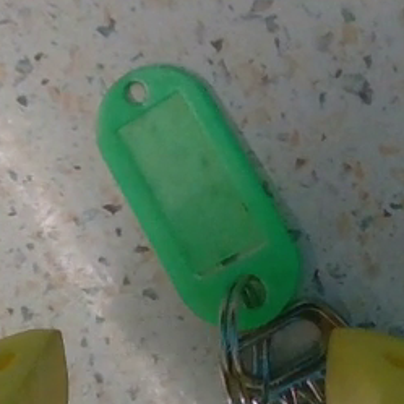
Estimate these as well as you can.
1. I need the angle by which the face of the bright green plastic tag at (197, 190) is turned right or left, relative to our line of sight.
14° left
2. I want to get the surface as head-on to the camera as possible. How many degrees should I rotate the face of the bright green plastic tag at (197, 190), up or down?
turn it 9° up
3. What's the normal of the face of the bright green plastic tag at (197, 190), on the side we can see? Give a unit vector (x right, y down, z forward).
[-0.24, 0.17, -0.96]
